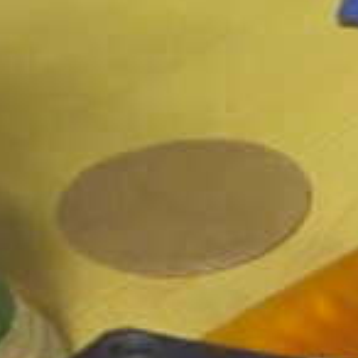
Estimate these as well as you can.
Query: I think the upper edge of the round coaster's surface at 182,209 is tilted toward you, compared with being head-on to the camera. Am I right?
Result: nope
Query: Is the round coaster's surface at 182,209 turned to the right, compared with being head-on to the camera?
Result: nope
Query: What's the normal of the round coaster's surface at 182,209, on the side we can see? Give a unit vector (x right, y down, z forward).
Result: (-0.31, -0.77, -0.56)
